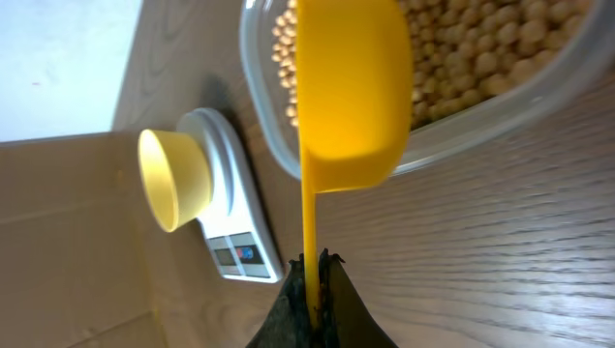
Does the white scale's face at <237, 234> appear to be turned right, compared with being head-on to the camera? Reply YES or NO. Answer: NO
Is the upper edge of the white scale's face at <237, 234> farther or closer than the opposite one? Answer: Closer.
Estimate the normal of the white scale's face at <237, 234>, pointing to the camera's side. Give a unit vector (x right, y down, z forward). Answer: [-0.72, 0.28, -0.64]
